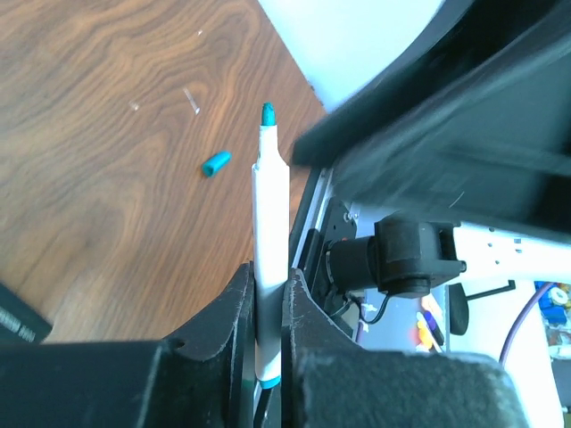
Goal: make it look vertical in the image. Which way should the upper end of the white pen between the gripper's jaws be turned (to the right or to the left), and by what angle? 0°
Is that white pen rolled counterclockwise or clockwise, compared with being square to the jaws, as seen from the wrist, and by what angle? 1° CW
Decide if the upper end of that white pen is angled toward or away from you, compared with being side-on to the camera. toward
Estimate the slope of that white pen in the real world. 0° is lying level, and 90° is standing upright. 22°
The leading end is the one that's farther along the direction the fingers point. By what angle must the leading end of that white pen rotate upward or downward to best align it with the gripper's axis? turn it 58° down
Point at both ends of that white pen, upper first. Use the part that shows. (271,103) and (269,388)
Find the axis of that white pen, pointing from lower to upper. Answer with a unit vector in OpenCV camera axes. [0.02, -0.96, -0.27]
